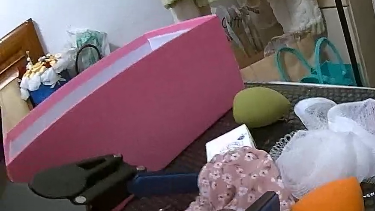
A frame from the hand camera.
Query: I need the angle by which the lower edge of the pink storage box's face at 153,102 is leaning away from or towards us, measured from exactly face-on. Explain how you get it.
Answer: Normal (right, down, forward): (0.54, 0.06, -0.84)
Result: away by 3 degrees
